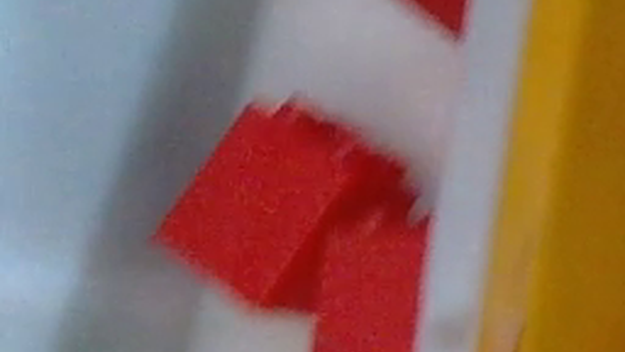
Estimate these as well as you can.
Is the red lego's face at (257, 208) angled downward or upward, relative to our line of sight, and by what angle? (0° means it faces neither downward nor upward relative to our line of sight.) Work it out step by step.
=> Normal (right, down, forward): (-0.51, -0.20, -0.83)
Result: 12° up
